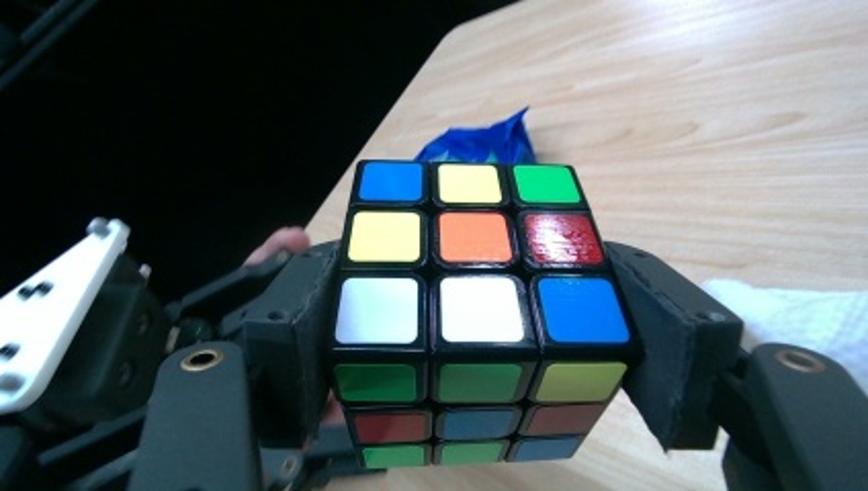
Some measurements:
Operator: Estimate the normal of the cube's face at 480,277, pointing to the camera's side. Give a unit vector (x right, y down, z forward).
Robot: x=0.05, y=-0.66, z=-0.75
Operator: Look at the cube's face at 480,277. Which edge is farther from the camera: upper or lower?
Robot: Upper
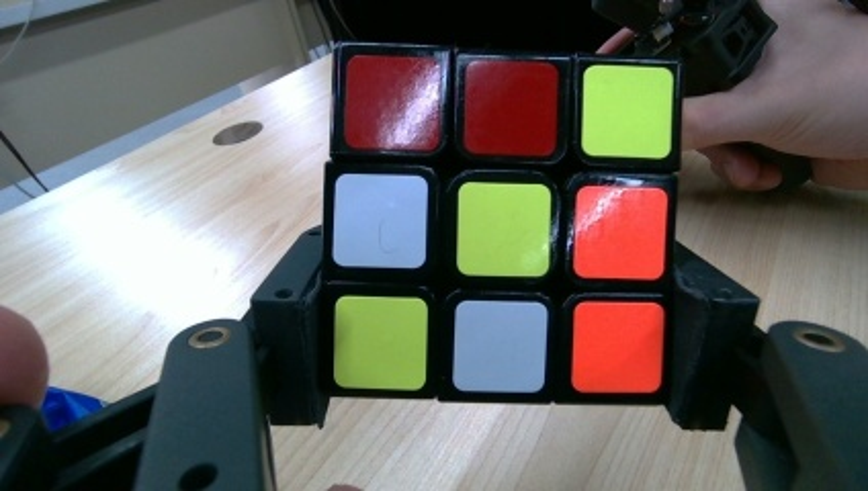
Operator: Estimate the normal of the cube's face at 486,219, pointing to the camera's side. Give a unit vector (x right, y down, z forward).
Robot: x=0.00, y=0.03, z=-1.00
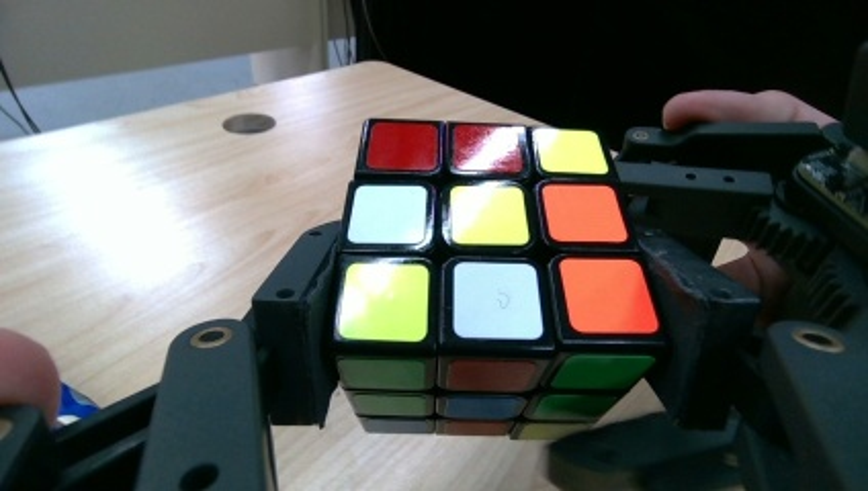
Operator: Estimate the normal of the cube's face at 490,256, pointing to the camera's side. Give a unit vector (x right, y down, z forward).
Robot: x=0.01, y=-0.52, z=-0.85
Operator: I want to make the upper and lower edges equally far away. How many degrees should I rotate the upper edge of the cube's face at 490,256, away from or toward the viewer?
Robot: Turn it toward the viewer by 30 degrees
